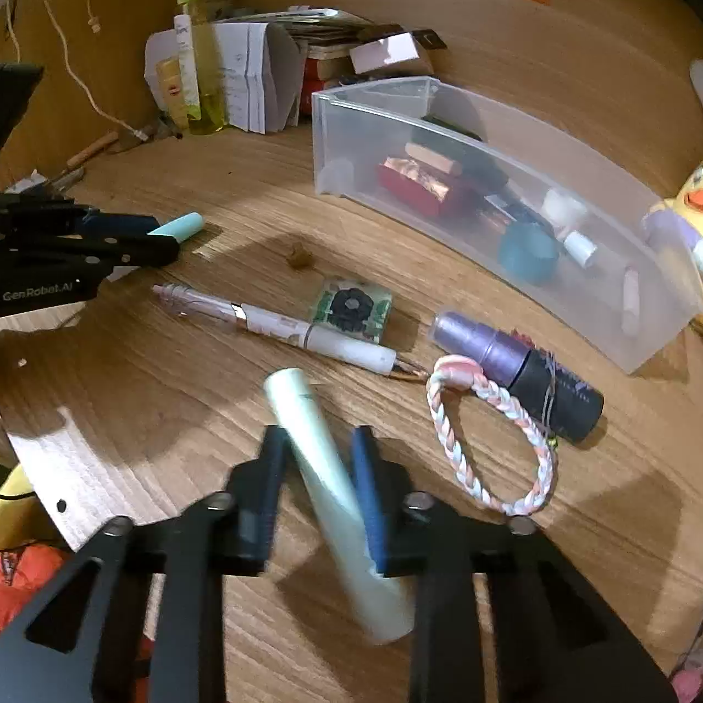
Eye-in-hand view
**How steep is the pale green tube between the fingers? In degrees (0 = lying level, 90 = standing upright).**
0 deg

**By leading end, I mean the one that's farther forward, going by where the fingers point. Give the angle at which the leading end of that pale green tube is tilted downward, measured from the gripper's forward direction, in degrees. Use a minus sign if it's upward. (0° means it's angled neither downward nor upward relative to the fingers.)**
-41

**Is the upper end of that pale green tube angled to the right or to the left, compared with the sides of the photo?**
to the left

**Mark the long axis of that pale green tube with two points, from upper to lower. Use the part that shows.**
(281, 369) and (393, 640)

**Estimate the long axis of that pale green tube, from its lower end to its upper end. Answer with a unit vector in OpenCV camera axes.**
x=-0.40, y=-0.77, z=0.49

